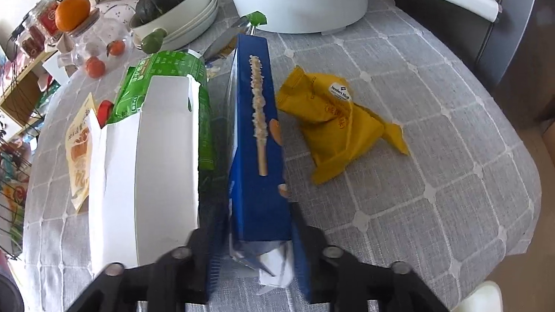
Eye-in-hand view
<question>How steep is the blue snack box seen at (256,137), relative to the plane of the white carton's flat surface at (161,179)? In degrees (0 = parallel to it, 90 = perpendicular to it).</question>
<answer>8°</answer>
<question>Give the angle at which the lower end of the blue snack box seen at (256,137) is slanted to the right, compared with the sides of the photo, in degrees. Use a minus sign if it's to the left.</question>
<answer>3</answer>
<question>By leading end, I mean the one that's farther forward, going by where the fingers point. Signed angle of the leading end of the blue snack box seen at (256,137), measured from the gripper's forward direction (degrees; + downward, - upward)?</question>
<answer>-47</answer>
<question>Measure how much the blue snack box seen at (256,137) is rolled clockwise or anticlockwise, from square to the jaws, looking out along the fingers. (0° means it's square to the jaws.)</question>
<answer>Anticlockwise by 4°</answer>
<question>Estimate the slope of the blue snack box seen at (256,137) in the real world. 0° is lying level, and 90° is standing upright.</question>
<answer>1°</answer>
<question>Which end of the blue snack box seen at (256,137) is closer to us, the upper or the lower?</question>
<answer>Lower</answer>
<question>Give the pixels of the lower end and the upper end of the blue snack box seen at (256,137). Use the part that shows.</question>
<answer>(262,241) and (250,33)</answer>
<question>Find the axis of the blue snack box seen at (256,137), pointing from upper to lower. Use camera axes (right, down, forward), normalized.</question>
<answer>x=0.09, y=0.89, z=-0.44</answer>
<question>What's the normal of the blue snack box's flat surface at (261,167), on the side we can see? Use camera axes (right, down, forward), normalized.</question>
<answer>x=0.28, y=-0.44, z=-0.85</answer>
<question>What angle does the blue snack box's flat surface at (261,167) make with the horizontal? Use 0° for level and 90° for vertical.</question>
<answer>25°</answer>
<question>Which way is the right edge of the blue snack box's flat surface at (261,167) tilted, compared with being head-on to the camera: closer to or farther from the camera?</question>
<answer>Farther</answer>
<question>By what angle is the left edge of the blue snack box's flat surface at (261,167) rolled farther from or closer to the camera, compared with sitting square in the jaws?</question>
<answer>Closer by 12°</answer>
